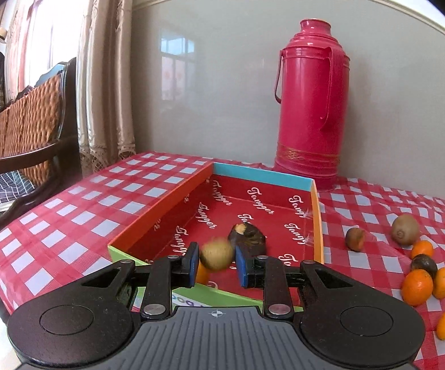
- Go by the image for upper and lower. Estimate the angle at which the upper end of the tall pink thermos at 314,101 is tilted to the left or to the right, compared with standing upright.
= 2° left
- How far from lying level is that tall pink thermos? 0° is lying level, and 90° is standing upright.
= 88°
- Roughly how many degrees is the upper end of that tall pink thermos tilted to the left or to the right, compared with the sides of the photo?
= 3° right
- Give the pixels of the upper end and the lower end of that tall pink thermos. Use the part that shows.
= 313,18 and 305,186
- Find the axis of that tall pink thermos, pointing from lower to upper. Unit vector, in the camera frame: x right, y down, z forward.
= (-0.01, -0.91, -0.42)
